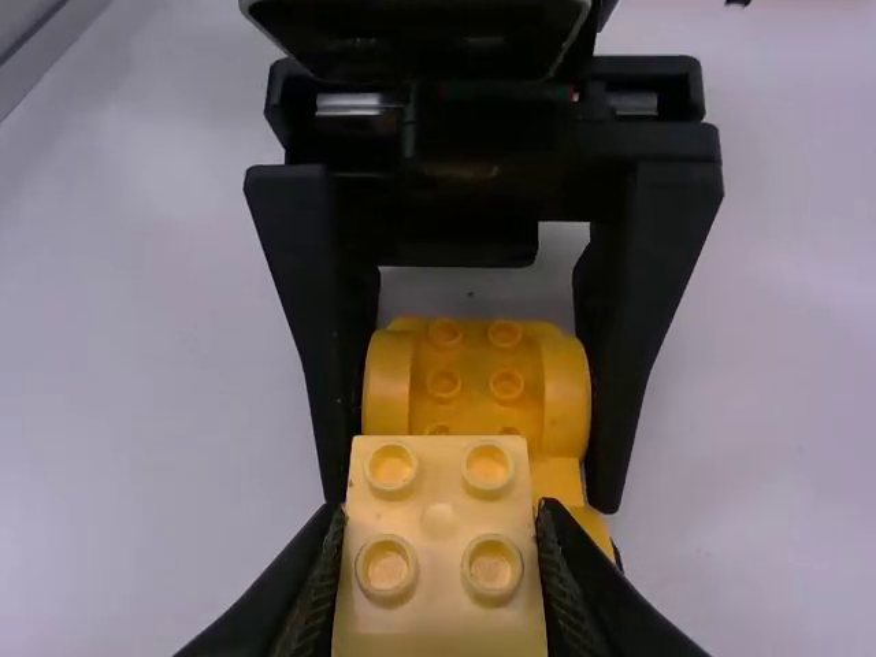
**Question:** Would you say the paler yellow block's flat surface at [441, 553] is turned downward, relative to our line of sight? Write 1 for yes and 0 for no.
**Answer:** 0

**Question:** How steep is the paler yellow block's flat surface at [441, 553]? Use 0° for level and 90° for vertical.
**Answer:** 2 degrees

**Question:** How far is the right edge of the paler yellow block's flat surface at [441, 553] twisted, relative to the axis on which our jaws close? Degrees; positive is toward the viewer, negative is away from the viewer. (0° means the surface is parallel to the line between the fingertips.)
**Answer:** 0

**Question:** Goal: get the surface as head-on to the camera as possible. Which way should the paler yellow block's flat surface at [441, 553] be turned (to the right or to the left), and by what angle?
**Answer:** turn it 1 degree right

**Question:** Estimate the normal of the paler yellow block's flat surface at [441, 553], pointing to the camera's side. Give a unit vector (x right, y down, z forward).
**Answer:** [-0.02, -0.61, -0.79]

